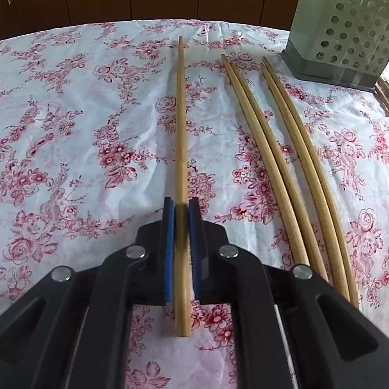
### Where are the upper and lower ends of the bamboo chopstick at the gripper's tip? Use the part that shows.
(x=180, y=36) and (x=182, y=336)

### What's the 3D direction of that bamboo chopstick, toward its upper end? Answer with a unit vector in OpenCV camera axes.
(-0.04, -0.88, 0.47)

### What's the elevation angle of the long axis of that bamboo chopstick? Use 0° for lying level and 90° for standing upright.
1°.

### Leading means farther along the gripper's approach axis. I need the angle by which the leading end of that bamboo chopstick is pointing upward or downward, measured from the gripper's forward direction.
35° up.

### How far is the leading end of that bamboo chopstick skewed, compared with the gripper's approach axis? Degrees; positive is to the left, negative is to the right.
0

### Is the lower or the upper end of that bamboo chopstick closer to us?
Lower.

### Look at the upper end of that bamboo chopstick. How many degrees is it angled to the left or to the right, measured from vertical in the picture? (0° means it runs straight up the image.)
0°.

